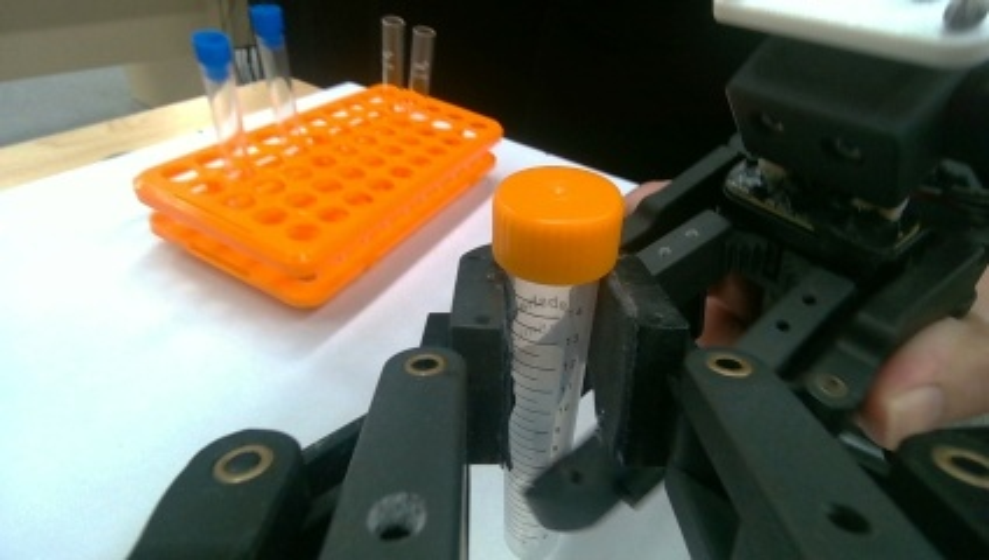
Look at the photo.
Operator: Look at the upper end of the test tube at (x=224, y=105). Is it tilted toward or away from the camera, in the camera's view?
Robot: toward the camera
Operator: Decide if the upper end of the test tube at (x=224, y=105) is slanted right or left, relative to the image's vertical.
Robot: left
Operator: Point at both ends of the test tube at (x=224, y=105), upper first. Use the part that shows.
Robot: (x=209, y=31) and (x=237, y=173)
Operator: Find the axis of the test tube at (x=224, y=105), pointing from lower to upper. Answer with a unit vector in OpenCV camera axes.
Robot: x=0.24, y=-0.58, z=-0.78
